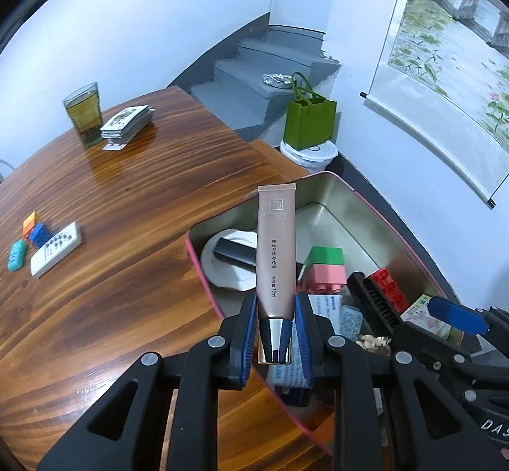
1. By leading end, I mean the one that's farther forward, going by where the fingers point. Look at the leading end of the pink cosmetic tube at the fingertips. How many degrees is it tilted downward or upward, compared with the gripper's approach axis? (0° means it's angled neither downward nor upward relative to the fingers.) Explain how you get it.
Ends: upper (277,183); lower (274,364)
Axis, lower to upper (right, down, forward): x=0.07, y=-0.83, z=0.55
Fingers: x=0.07, y=-0.23, z=0.97
Result: Upward by 43 degrees
